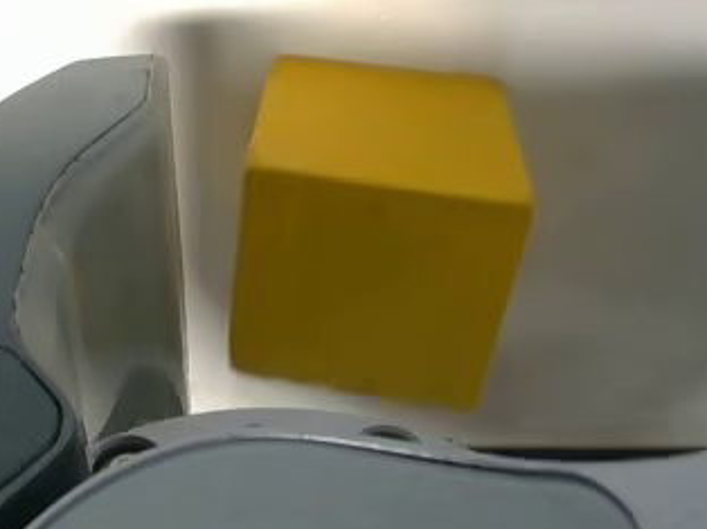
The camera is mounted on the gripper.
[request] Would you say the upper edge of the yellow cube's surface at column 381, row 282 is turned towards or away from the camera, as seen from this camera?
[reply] towards the camera
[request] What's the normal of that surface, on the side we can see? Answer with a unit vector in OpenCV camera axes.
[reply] (0.00, 0.51, -0.86)
